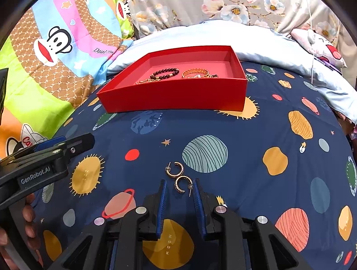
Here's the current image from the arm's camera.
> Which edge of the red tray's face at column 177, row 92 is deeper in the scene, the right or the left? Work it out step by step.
Normal (right, down, forward): [-0.22, 0.76, -0.62]
Result: left
